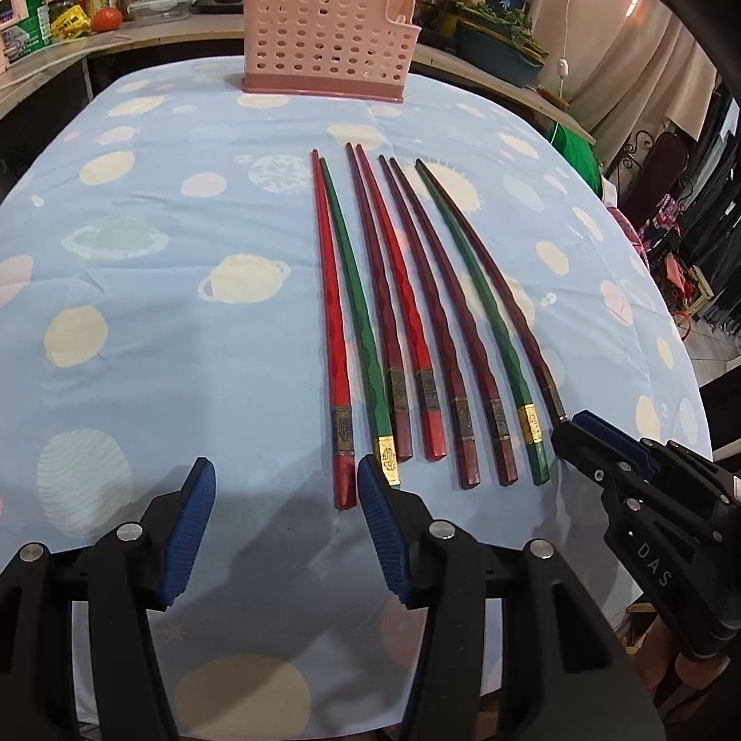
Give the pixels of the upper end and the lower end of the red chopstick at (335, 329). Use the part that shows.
(314, 150) and (345, 509)
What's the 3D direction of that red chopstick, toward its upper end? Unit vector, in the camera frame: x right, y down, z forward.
(-0.11, -0.90, 0.42)
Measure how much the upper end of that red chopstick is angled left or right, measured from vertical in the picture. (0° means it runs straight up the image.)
5° left.
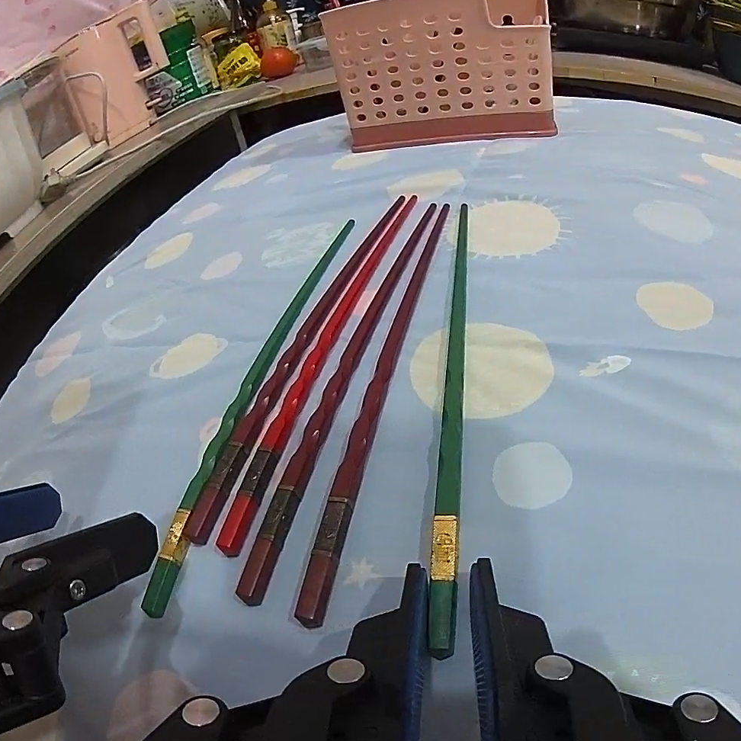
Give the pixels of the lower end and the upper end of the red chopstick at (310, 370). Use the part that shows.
(224, 553) and (415, 196)
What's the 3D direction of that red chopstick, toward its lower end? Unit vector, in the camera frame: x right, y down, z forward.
(-0.31, 0.71, -0.63)
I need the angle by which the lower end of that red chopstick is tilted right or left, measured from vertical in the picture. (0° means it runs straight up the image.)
28° left.
